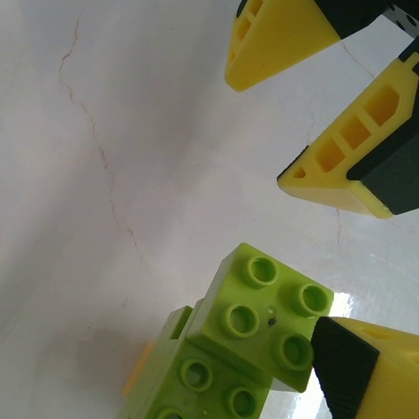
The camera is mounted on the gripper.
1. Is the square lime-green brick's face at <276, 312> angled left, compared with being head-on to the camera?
no
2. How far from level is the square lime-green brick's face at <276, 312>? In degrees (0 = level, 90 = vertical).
3 degrees
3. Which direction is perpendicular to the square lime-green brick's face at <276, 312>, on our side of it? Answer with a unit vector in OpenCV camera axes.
x=0.24, y=-0.37, z=-0.90
